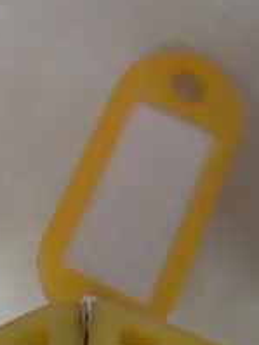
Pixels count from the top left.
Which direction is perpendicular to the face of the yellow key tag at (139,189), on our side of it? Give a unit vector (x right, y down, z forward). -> x=0.04, y=0.19, z=-0.98
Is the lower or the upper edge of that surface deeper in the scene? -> The lower edge
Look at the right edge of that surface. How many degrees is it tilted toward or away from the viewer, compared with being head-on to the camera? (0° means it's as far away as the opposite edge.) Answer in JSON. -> {"direction": "away", "degrees": 3}
